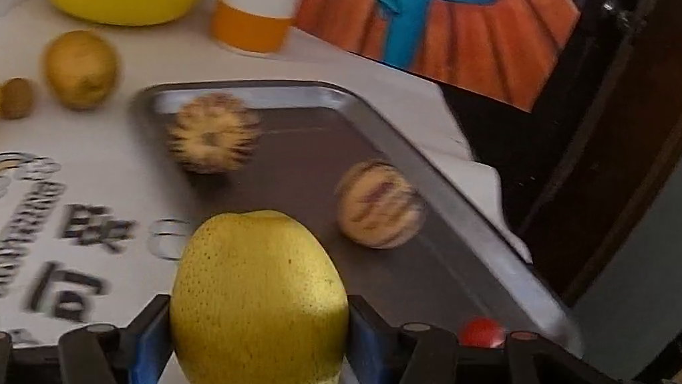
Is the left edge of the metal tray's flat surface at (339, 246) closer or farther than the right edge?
closer
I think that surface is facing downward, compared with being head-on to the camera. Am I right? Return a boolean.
false
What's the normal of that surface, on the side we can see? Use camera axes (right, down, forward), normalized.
[0.32, -0.76, -0.57]
